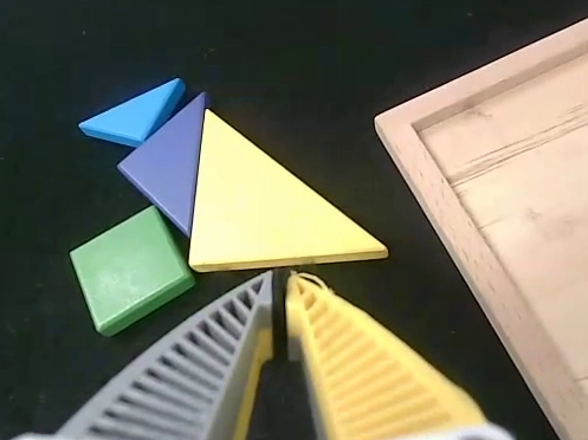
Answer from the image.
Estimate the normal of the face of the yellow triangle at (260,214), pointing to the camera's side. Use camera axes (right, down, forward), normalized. x=-0.22, y=-0.41, z=-0.89
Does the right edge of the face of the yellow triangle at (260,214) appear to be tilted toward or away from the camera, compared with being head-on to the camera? Toward the camera
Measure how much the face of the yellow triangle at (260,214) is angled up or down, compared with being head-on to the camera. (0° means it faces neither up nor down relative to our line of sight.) Up by 26°
